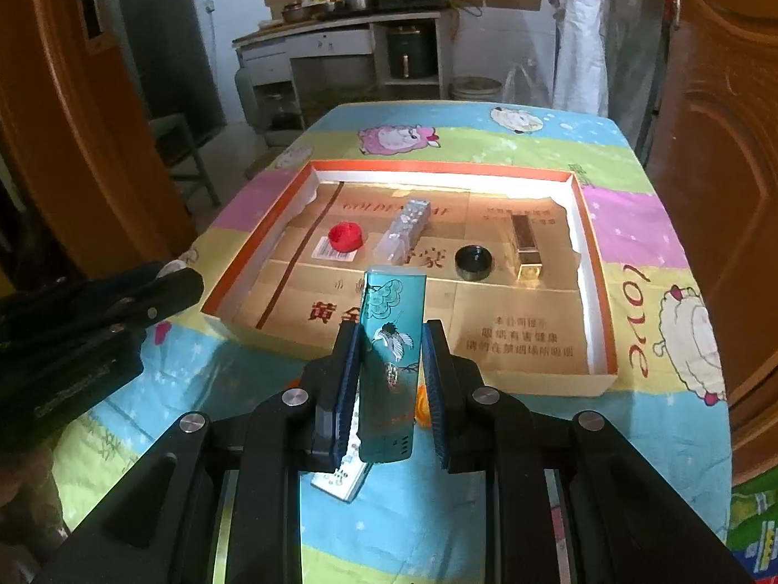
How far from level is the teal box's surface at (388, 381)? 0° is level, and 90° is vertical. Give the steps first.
Normal (right, down, forward): (0.12, -0.19, -0.97)
Up: (-0.11, -0.64, -0.76)
Result: 32°
